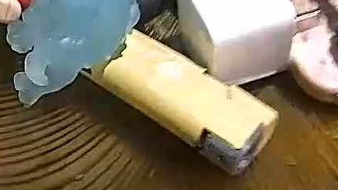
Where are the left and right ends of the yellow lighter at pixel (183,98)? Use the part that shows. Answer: (100,45) and (261,156)
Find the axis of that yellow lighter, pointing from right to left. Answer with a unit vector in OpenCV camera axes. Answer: x=-0.82, y=-0.52, z=0.25
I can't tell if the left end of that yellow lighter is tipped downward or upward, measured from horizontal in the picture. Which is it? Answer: Up
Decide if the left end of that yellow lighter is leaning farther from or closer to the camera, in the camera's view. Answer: Farther
